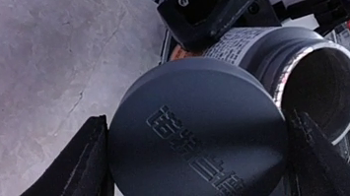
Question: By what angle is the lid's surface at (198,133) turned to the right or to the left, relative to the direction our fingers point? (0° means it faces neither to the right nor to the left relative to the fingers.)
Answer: 1 deg to the right

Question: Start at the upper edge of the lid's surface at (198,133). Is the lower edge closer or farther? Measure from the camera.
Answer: farther

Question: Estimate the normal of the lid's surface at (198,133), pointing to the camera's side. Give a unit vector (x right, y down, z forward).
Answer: (-0.05, 0.23, -0.97)

